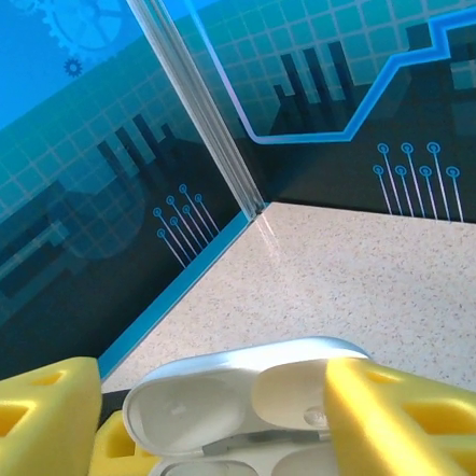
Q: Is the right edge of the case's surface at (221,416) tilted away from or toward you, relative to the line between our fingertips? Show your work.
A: Normal (right, down, forward): (-0.16, 0.28, -0.95)
Line between the fingertips: (1.00, -0.01, 0.06)
Result: Toward
